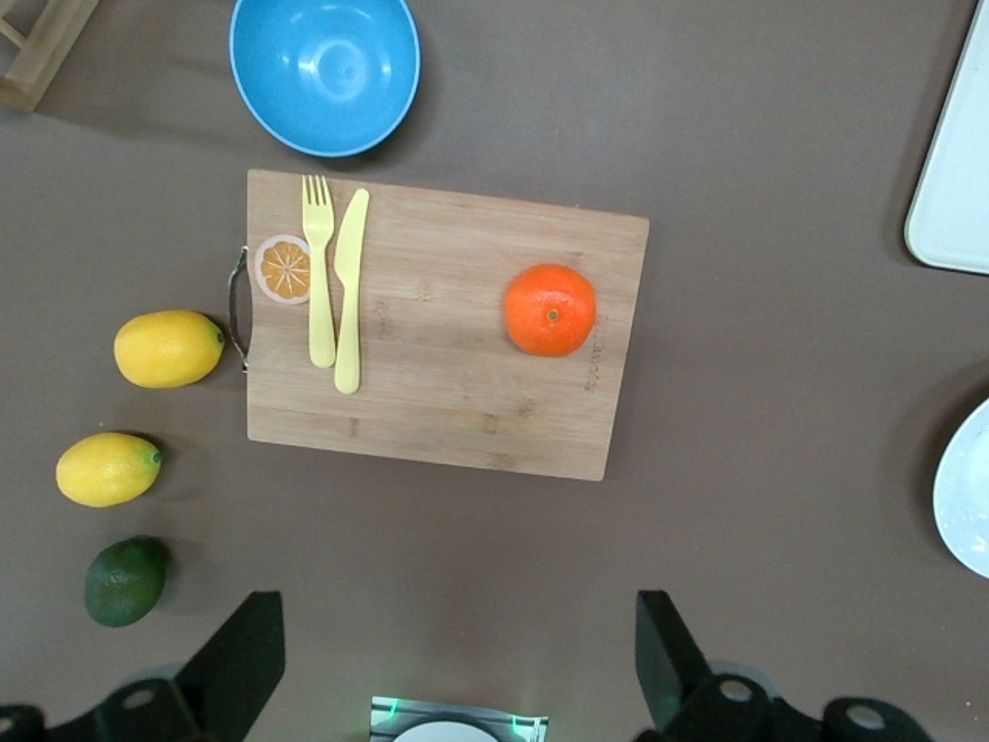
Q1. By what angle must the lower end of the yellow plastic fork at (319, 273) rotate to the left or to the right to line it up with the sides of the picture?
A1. turn it 2° to the left

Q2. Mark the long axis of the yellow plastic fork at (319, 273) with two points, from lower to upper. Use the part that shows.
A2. (323, 367) and (315, 175)

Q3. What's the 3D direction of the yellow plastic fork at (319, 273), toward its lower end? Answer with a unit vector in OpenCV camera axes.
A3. (-0.04, 0.97, 0.26)

